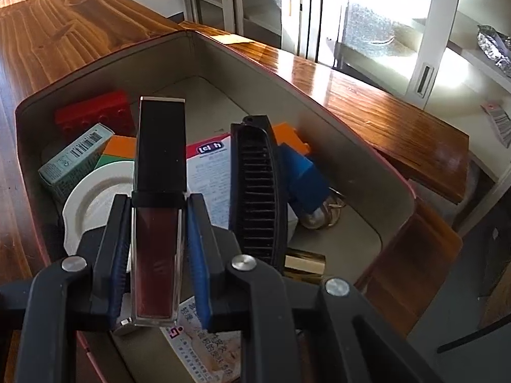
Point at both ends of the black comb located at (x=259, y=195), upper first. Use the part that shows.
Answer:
(x=246, y=117) and (x=267, y=274)
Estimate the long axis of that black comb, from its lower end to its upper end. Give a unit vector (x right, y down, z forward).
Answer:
[-0.12, -0.83, 0.55]
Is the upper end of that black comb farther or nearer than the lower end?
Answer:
Farther.
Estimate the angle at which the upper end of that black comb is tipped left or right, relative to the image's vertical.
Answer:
8° left.
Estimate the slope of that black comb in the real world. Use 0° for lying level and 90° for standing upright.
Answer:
1°.
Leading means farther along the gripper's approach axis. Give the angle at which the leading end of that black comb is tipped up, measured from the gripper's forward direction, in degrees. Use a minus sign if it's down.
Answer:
29
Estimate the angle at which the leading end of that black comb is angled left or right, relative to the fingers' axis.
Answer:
5° right.
